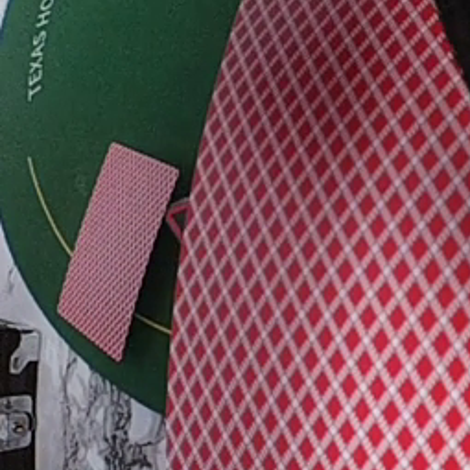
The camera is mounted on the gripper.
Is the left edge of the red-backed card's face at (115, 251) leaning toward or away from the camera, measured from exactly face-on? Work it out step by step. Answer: Normal (right, down, forward): x=-0.67, y=-0.19, z=-0.72
Result: away
